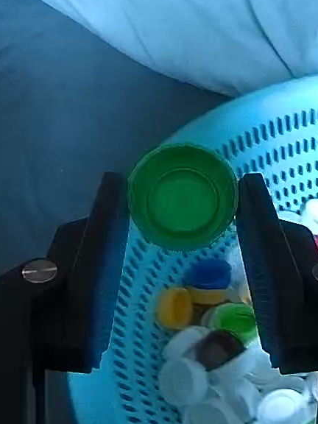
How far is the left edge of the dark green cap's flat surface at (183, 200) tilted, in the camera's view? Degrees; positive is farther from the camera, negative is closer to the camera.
3
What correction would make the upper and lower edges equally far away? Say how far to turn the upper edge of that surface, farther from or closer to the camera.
turn it farther from the camera by 1 deg
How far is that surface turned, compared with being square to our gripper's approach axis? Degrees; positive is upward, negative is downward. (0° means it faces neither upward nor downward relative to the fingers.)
31
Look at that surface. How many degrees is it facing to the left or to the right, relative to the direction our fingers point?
left by 4 deg
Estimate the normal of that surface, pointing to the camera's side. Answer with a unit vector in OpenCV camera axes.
x=-0.10, y=0.04, z=-0.99
